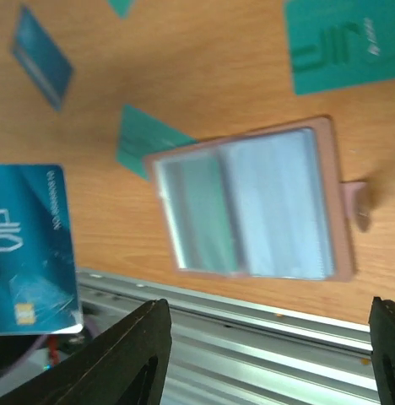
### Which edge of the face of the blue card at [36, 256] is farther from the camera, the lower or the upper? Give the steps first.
Normal (right, down, forward): (-0.14, 0.19, -0.97)
Result: the lower edge

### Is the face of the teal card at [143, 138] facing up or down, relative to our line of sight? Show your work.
Normal (right, down, forward): (-0.63, 0.25, -0.73)
Result: down

